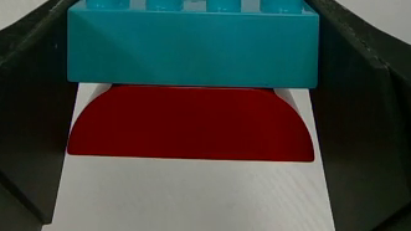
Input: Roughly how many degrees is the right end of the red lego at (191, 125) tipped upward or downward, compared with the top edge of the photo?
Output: Down by 3 deg
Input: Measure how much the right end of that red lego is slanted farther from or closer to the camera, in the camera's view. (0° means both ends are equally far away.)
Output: 0 deg
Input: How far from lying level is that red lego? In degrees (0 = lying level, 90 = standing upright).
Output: 2 deg
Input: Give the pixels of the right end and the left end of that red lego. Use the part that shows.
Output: (312, 130) and (71, 119)
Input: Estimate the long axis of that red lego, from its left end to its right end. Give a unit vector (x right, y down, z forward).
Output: [1.00, 0.04, 0.02]
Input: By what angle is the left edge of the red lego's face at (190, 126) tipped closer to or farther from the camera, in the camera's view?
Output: Farther by 2 deg
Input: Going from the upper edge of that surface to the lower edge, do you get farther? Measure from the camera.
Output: Yes
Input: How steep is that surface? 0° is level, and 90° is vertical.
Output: 21 deg
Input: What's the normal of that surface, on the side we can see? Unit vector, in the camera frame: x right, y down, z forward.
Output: [0.00, 0.44, -0.90]
